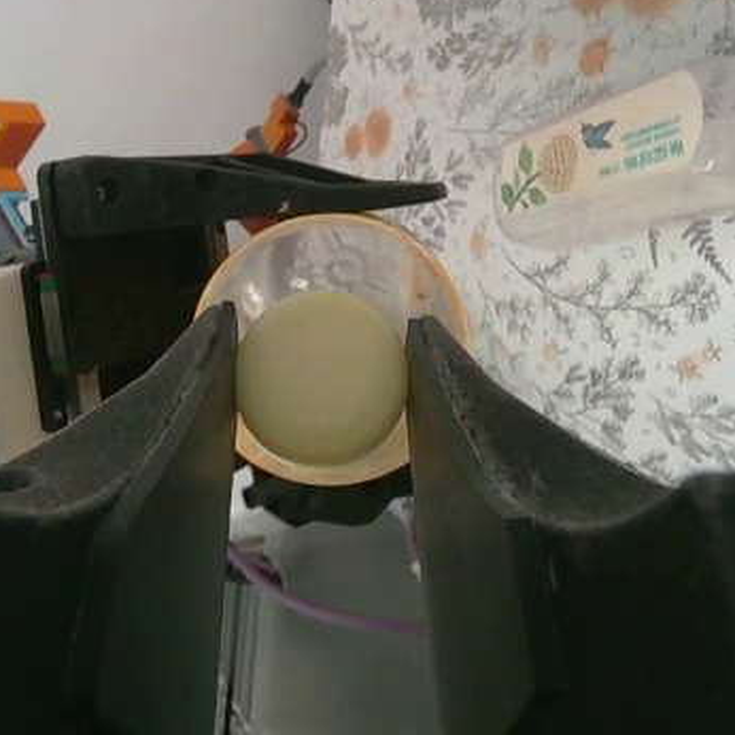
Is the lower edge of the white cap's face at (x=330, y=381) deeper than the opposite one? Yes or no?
yes
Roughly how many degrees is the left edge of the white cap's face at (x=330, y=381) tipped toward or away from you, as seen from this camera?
1° toward
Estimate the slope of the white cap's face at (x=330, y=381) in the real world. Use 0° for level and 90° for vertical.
64°
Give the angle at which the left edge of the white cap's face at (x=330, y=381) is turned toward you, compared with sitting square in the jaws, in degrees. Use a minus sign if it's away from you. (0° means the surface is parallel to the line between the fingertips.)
1
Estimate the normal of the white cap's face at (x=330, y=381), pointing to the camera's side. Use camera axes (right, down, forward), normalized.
(0.06, 0.20, -0.98)
